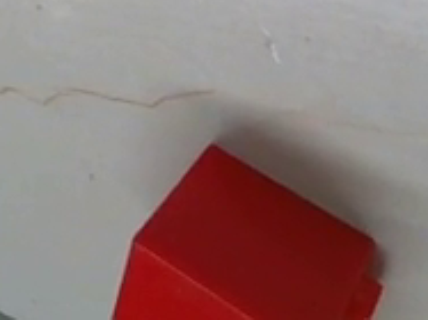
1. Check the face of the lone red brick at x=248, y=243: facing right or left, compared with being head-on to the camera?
Right.
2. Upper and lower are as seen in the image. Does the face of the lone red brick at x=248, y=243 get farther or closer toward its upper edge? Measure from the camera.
Farther.
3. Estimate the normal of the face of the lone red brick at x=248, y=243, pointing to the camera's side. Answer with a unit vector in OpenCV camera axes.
x=0.21, y=-0.67, z=-0.72
